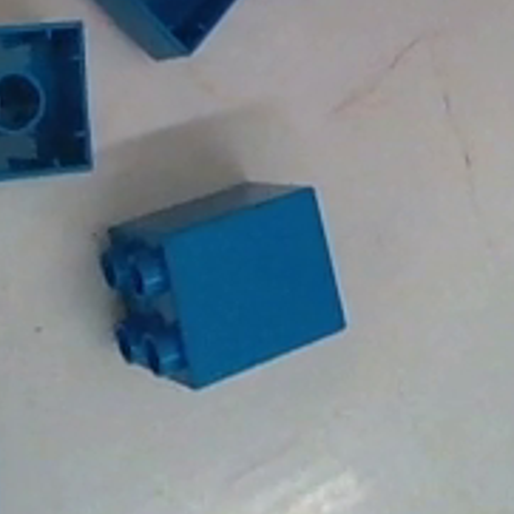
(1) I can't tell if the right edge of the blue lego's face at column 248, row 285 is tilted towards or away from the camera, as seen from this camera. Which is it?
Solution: Away.
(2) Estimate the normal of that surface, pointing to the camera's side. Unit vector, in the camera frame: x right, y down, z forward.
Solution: x=0.47, y=0.09, z=-0.88
